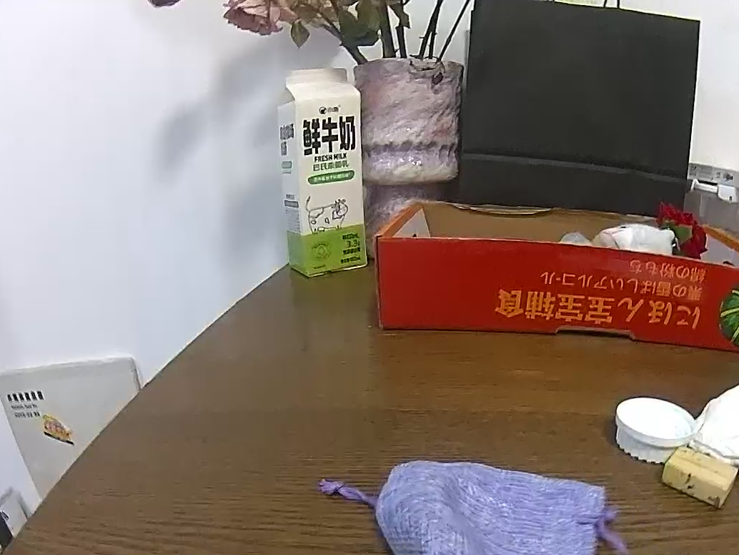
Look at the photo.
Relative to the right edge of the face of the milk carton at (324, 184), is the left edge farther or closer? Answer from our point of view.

closer

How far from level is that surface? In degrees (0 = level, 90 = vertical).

90 deg

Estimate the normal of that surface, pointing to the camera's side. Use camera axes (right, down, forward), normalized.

x=0.40, y=0.20, z=-0.89

